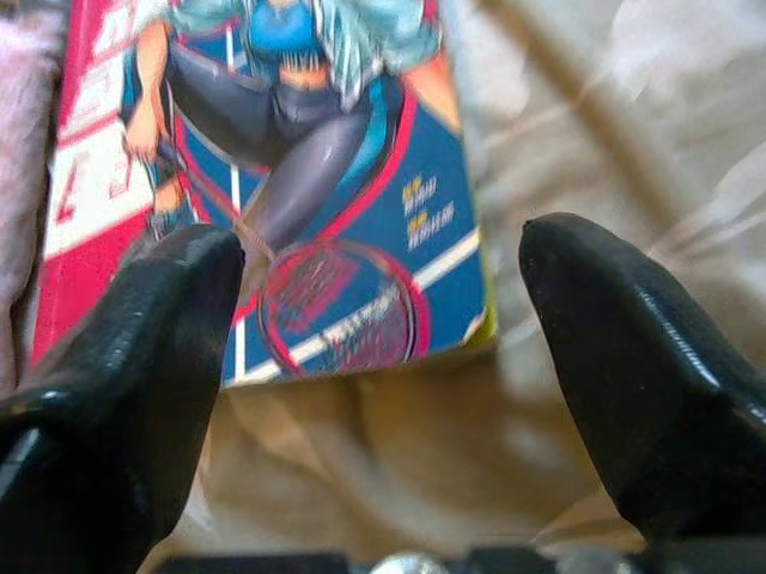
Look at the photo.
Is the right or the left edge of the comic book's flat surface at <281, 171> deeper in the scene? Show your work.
Normal (right, down, forward): x=-0.26, y=-0.26, z=-0.93
Result: the left edge
